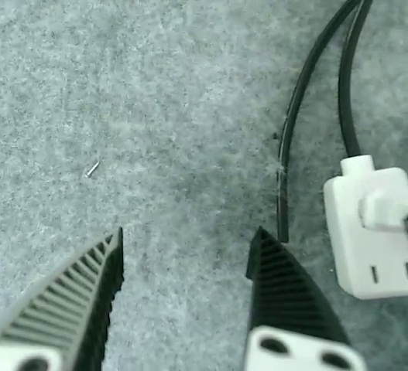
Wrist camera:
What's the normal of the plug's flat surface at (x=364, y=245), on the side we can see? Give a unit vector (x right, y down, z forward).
x=-0.20, y=-0.14, z=-0.97
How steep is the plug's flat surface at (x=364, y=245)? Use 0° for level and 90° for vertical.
12°
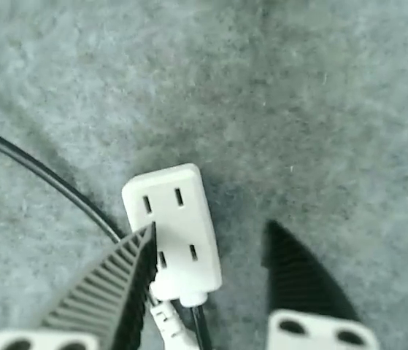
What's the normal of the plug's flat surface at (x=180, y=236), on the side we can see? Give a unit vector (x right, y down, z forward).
x=0.06, y=0.20, z=-0.98
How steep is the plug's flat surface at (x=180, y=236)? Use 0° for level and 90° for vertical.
5°
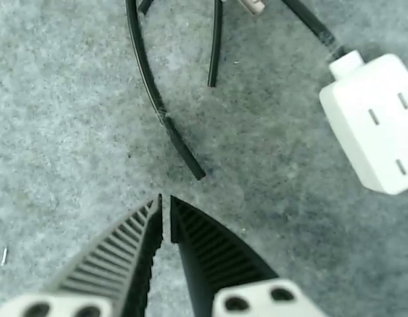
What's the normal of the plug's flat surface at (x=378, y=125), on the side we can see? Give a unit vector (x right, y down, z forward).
x=-0.21, y=0.01, z=-0.98
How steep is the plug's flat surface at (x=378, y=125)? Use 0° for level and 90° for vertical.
7°
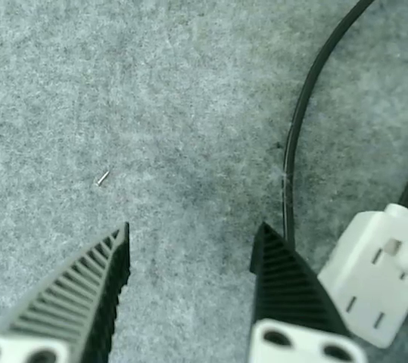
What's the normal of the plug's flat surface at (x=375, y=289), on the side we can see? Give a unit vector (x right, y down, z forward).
x=-0.06, y=-0.11, z=-0.99
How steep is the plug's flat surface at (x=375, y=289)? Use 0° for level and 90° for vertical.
2°
